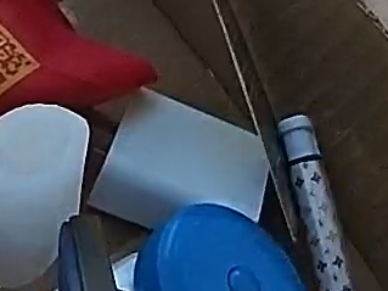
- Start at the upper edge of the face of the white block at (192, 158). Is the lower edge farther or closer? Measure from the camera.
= closer
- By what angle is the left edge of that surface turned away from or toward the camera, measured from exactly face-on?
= toward the camera by 23 degrees
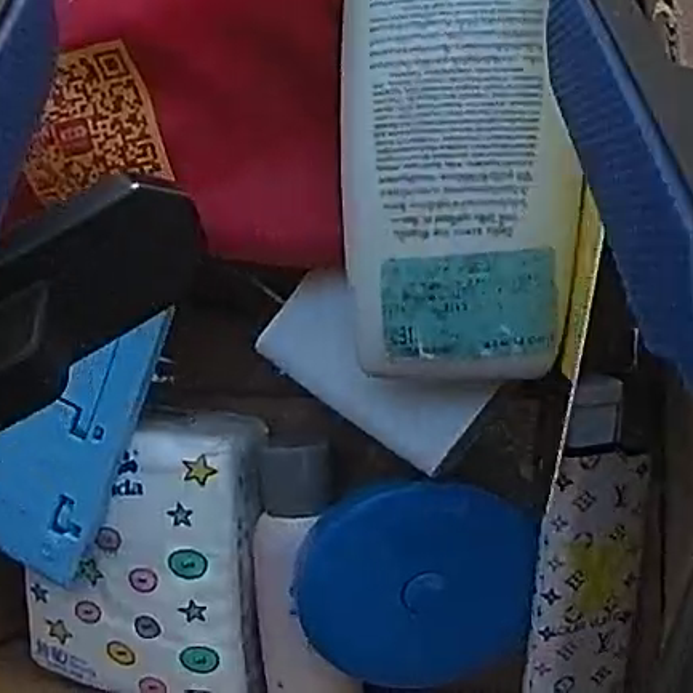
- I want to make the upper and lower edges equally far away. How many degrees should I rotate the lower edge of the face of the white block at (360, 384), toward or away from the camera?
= turn it toward the camera by 4 degrees
